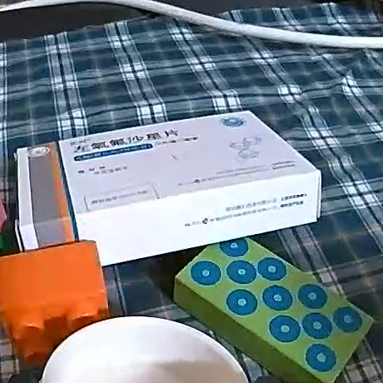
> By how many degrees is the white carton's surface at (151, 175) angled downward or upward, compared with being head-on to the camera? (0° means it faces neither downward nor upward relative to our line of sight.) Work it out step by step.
Normal (right, down, forward): [-0.03, -0.87, -0.49]
Result: 62° up.
